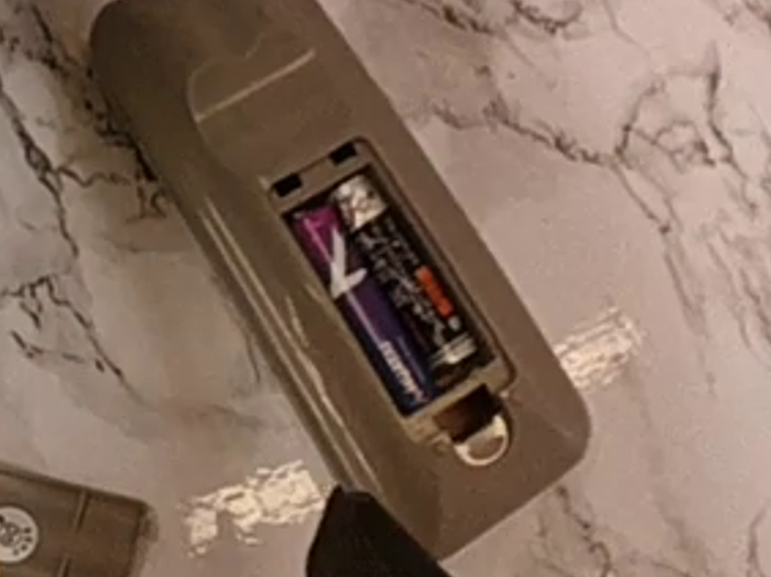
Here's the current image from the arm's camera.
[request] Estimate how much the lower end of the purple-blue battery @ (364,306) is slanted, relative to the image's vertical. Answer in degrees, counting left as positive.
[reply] -31
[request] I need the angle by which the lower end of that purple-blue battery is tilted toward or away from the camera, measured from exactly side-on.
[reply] 5 degrees toward
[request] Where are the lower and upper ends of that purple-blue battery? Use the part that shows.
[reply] (425,406) and (302,207)
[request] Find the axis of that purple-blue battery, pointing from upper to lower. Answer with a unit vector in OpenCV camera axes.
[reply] x=0.54, y=0.84, z=-0.08
